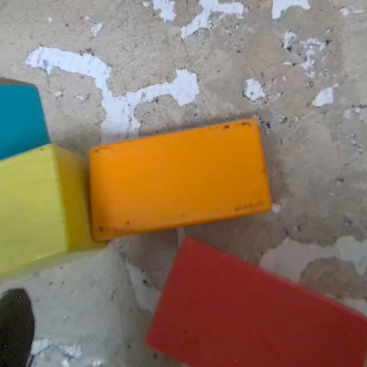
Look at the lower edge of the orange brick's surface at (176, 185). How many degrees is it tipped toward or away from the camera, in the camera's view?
5° toward

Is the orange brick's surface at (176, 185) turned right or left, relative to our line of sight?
left

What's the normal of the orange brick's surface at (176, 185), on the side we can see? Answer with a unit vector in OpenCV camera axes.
[-0.15, -0.08, -0.98]

